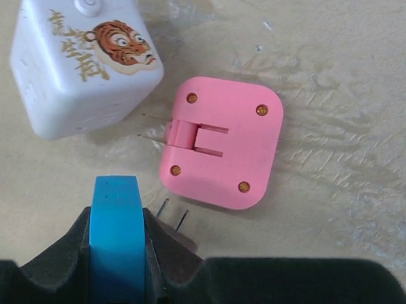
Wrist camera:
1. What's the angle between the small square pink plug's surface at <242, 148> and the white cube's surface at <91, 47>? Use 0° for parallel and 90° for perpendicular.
46°
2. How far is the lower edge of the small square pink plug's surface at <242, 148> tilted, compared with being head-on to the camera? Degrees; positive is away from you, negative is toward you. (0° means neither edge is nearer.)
-2
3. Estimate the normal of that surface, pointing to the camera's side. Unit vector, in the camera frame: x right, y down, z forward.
x=-0.11, y=-0.02, z=-0.99
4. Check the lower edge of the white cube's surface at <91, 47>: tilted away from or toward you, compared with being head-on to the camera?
toward me
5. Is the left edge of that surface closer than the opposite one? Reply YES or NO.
YES
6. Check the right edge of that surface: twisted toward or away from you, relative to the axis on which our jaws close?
away from me
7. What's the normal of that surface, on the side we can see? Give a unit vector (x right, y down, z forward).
x=0.58, y=-0.29, z=-0.76
